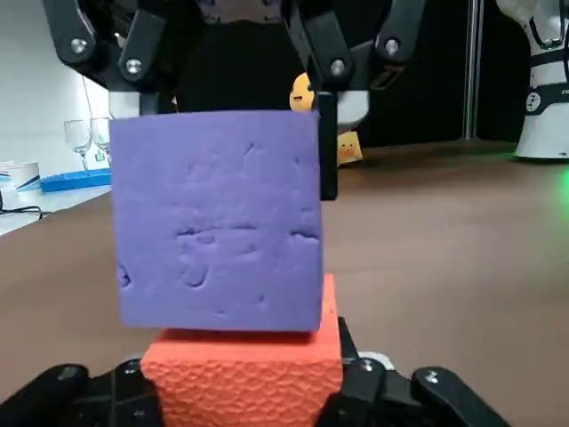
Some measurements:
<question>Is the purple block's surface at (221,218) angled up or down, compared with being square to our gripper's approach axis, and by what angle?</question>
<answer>3° down</answer>
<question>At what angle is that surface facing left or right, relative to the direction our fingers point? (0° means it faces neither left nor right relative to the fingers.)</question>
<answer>1° left</answer>
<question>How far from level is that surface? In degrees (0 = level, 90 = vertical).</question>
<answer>85°</answer>
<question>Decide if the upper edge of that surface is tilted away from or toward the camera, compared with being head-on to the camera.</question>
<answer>Toward</answer>
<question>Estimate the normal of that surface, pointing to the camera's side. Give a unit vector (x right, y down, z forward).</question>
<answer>(-0.04, 0.17, -0.98)</answer>
